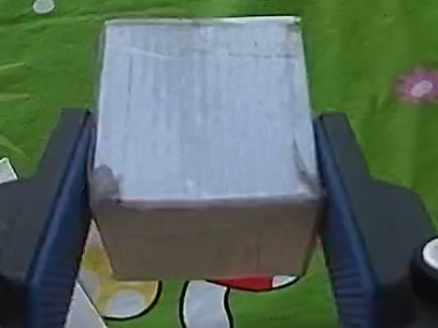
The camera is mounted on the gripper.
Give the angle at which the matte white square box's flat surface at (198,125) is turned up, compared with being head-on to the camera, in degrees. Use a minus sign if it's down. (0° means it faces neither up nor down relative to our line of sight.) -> 35
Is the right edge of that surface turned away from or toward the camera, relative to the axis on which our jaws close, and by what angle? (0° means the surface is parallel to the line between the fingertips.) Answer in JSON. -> {"direction": "none", "degrees": 0}
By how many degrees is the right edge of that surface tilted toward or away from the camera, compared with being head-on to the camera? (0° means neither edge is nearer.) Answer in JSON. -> {"direction": "none", "degrees": 0}
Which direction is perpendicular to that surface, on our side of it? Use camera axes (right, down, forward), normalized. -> x=0.03, y=-0.53, z=-0.85
